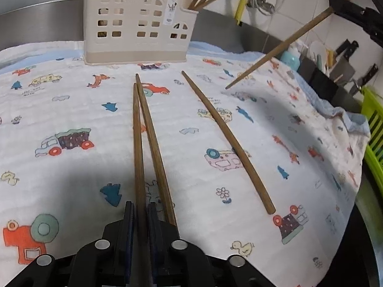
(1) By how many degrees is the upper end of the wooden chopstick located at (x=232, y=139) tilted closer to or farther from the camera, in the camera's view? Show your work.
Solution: Ends: upper (x=181, y=71); lower (x=272, y=214)
Axis, lower to upper (right, down, forward): [-0.37, -0.73, 0.58]
Result: Farther by 37°
